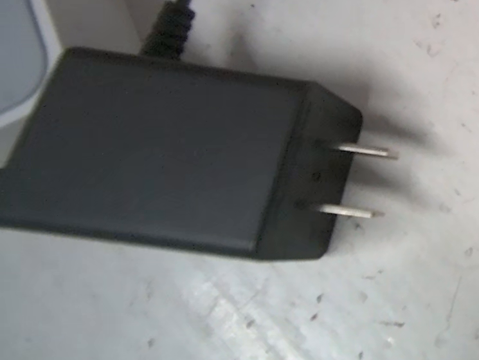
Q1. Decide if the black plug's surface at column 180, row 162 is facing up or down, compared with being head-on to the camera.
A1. up

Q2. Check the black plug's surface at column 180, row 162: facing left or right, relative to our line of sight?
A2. left

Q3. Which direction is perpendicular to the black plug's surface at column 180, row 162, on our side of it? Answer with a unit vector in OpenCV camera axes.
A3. [-0.57, -0.15, -0.81]

